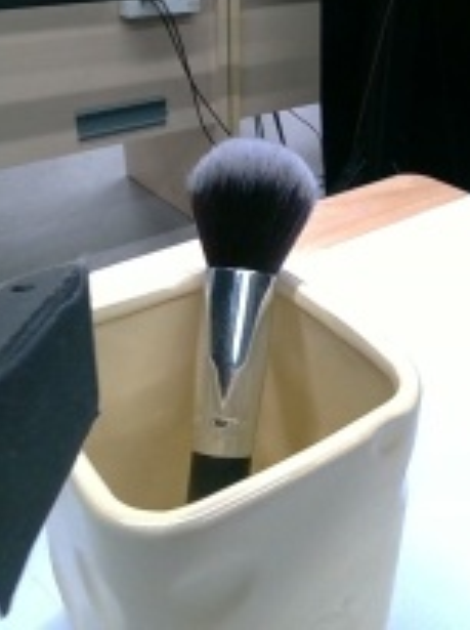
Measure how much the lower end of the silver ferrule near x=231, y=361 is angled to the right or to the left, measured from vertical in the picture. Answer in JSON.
{"direction": "left", "degrees": 7}
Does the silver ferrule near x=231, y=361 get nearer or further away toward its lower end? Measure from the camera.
further away
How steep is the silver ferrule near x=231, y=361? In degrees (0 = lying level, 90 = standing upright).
59°
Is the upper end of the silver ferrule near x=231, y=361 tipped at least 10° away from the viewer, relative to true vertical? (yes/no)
yes
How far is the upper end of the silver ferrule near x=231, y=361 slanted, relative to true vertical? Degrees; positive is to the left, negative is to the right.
-13
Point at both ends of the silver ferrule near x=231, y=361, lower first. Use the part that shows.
x=220, y=456 and x=242, y=270
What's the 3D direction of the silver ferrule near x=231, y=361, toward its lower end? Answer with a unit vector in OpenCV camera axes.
(-0.11, 0.99, 0.08)
